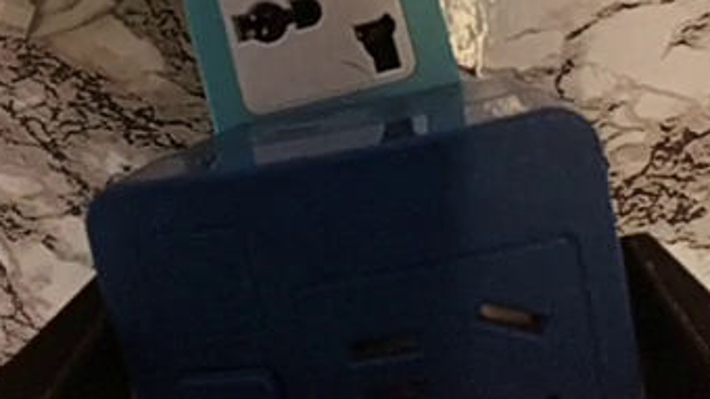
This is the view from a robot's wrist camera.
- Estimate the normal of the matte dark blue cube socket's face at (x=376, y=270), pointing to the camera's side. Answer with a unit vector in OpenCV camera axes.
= (-0.05, 0.25, -0.97)
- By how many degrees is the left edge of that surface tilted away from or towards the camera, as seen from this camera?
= Away by 1°.
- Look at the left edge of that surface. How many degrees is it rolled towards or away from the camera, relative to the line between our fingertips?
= 0°.
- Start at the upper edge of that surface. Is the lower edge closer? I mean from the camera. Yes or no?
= No.
